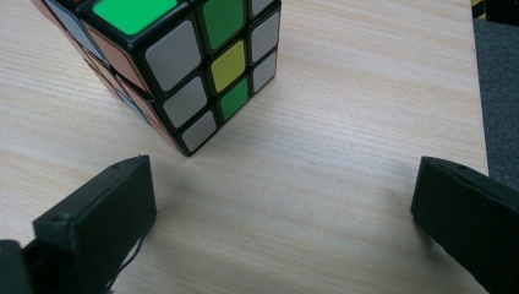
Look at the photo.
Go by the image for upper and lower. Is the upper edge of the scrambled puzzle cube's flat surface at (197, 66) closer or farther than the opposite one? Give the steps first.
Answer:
Normal (right, down, forward): [0.77, 0.57, -0.27]
Result: Closer.
